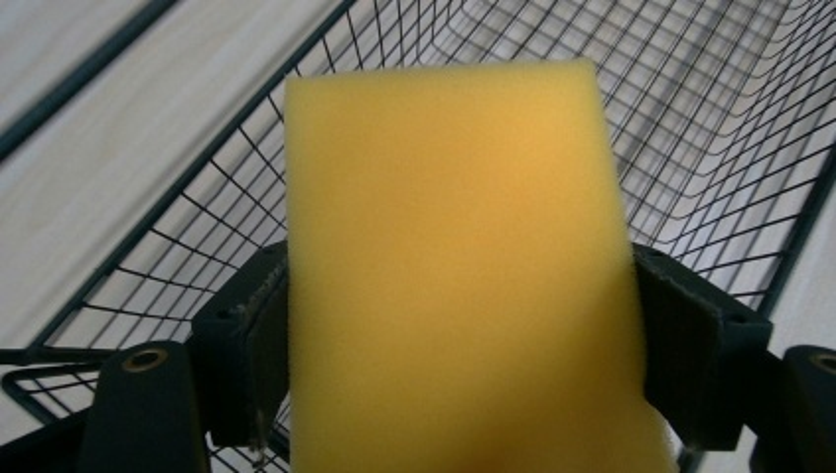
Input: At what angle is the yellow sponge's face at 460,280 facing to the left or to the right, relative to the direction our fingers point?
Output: Right by 1°.
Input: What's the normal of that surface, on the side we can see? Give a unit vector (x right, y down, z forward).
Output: (0.02, -0.18, -0.98)
